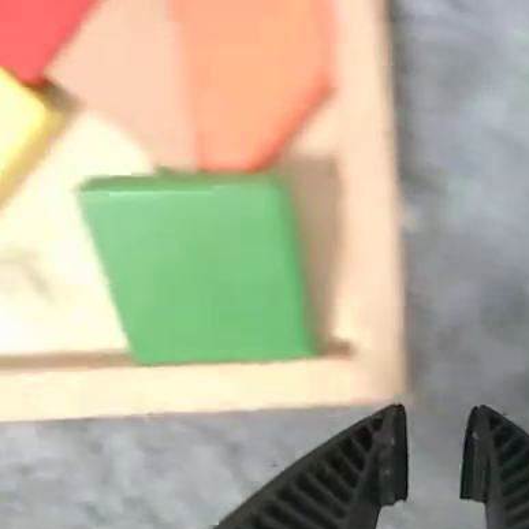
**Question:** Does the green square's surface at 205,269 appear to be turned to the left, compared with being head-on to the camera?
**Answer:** Yes

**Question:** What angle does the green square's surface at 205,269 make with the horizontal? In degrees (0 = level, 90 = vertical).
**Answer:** 16°

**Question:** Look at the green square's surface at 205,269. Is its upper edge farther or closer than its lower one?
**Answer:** Closer

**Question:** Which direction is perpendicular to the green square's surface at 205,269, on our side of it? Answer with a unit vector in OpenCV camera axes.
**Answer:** (-0.18, 0.36, -0.91)

